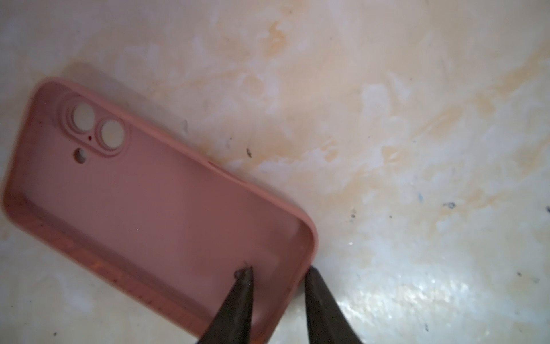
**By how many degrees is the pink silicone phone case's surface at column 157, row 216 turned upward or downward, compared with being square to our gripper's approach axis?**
Upward by 24 degrees.

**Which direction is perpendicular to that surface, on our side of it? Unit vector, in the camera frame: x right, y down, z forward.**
(-0.06, 0.05, -1.00)

